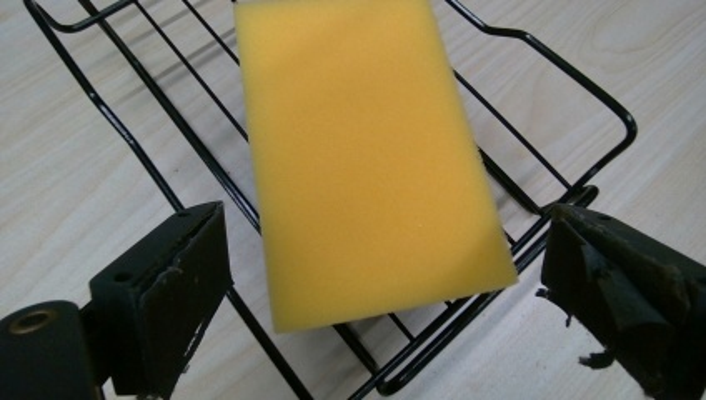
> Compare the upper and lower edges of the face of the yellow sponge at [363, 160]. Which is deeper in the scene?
the upper edge
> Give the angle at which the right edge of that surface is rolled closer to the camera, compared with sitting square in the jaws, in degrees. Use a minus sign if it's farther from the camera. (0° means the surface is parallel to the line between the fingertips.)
1
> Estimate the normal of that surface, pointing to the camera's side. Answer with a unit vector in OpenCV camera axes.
(-0.01, -0.29, -0.96)
